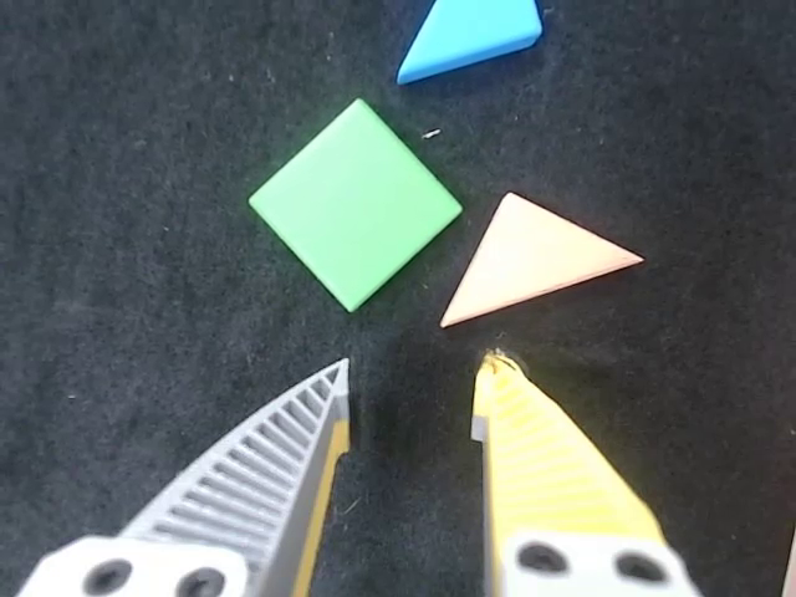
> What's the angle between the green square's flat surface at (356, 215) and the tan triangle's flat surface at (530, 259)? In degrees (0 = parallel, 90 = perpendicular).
2 degrees.
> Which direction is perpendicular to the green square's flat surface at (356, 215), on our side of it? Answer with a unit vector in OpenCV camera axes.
x=0.01, y=0.07, z=-1.00
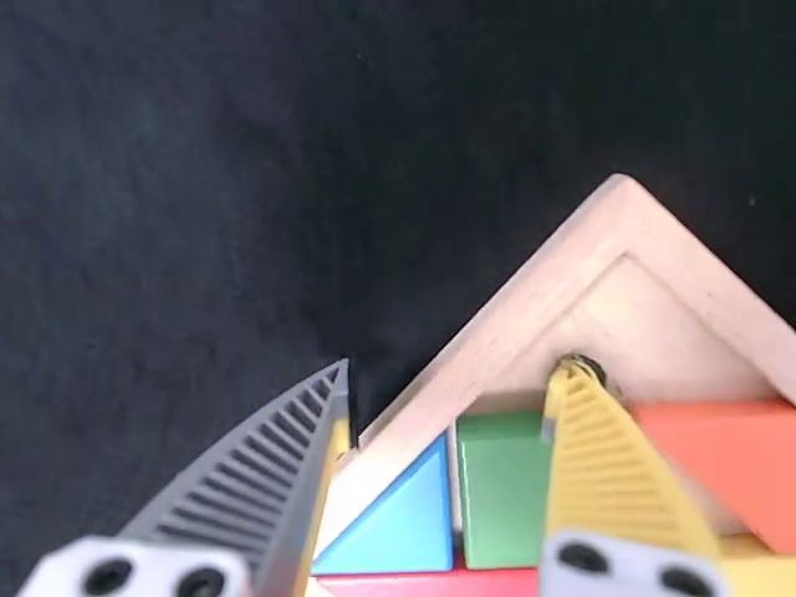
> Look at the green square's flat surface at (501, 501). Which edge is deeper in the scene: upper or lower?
The lower edge.
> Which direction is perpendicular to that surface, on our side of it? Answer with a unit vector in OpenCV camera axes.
x=-0.06, y=0.30, z=-0.95
